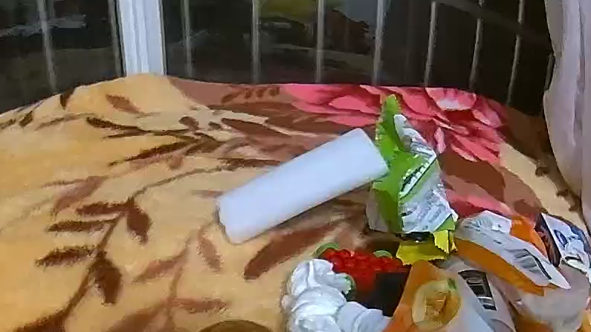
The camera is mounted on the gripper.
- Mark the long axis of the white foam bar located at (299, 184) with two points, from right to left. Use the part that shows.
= (377, 148) and (220, 223)
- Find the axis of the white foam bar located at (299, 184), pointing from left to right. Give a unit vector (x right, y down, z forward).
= (0.89, -0.46, 0.06)
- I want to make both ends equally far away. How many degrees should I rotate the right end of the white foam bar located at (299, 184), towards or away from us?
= Turn it towards us by 3°
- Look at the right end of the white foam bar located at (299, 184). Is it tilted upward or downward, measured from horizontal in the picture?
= Upward
